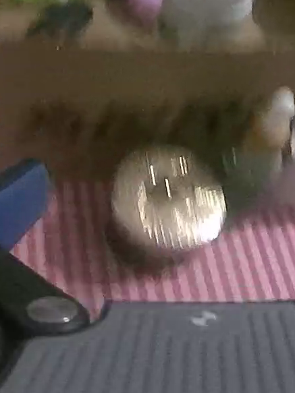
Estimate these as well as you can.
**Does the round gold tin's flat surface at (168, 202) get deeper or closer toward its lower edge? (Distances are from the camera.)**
Closer.

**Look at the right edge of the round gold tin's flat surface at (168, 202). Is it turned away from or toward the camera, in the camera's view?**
Away.

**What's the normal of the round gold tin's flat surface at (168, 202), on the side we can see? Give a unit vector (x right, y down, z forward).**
(0.19, -0.44, -0.88)

